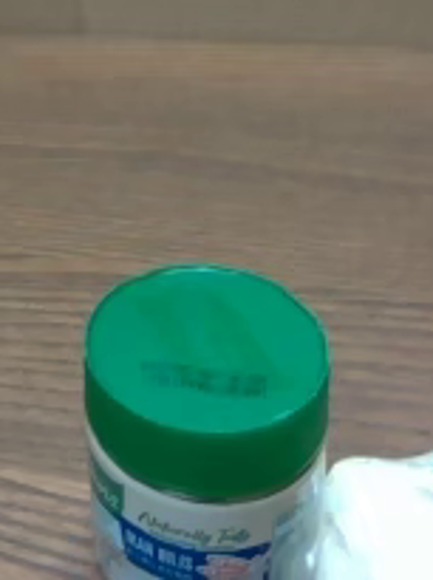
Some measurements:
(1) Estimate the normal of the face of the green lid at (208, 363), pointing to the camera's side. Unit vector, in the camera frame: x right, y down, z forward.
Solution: (0.02, -0.73, -0.68)
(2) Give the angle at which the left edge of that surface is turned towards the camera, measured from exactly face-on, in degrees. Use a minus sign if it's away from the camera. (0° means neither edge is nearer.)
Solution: 1
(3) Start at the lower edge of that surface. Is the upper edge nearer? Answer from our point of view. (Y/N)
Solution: N
